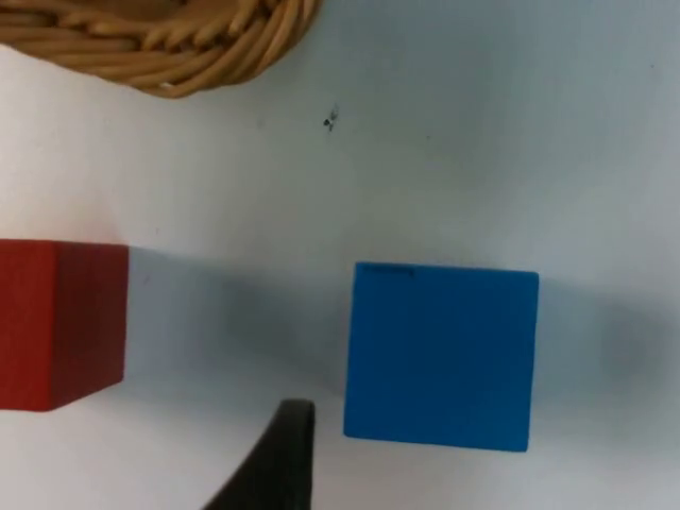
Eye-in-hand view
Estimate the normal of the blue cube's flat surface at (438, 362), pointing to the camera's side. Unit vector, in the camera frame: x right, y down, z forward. (-0.10, -0.05, -0.99)
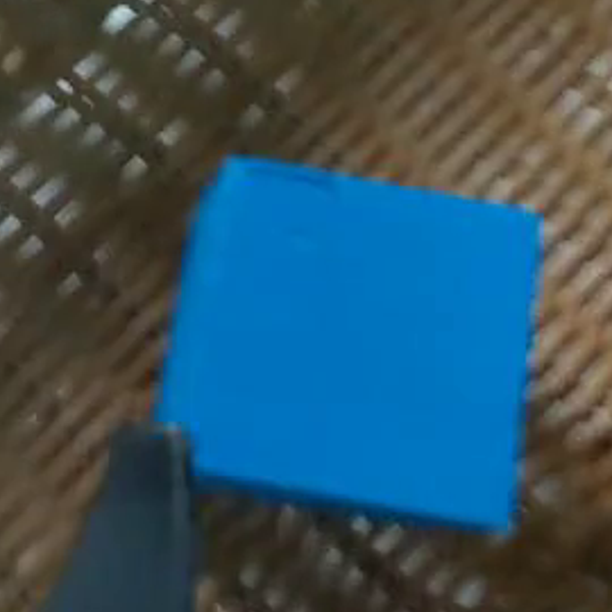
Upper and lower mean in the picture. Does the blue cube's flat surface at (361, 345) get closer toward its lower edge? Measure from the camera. Yes.
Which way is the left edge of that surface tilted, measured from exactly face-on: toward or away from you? Toward.
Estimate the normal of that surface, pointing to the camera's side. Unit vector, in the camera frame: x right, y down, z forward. (0.14, -0.22, -0.97)
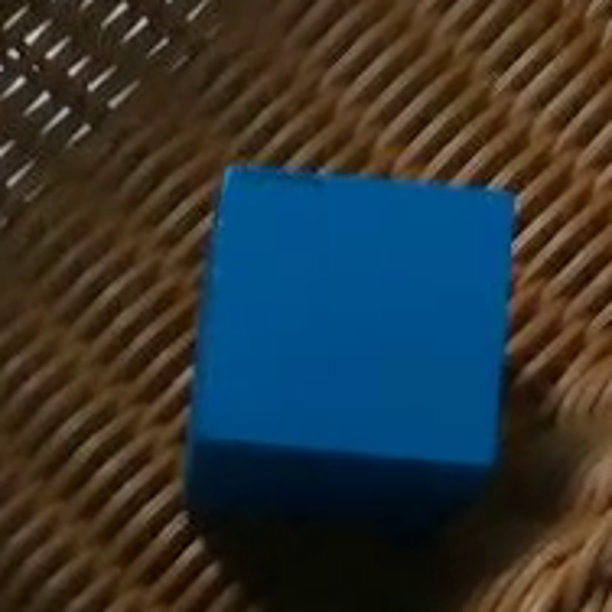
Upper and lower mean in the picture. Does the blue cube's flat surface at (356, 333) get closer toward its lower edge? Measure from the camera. Yes.
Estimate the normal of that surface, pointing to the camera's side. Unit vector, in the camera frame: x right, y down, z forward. (-0.01, -0.40, -0.92)
